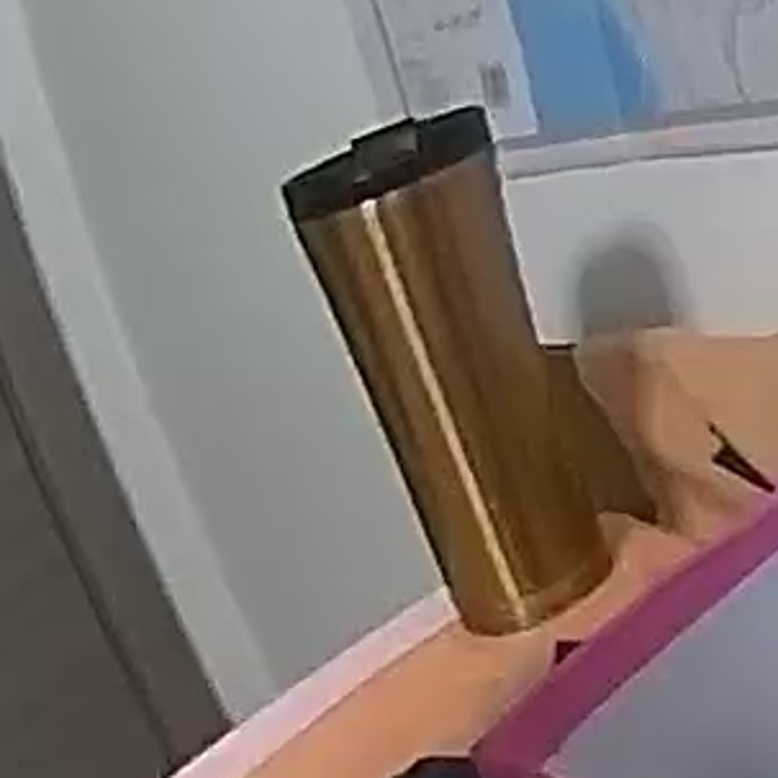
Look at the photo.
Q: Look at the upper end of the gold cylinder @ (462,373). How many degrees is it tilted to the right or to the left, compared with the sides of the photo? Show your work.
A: Ends: upper (387,126); lower (549,617)
Result: to the left by 18 degrees
